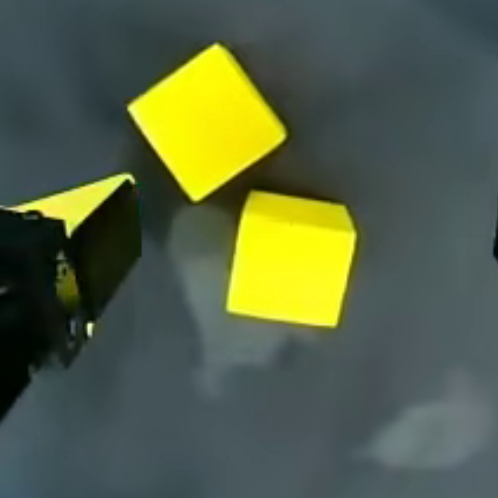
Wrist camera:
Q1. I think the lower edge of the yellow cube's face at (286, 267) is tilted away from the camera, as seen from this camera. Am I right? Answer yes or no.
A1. yes

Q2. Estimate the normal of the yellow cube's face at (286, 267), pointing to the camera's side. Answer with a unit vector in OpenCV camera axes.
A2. (-0.05, 0.34, -0.94)

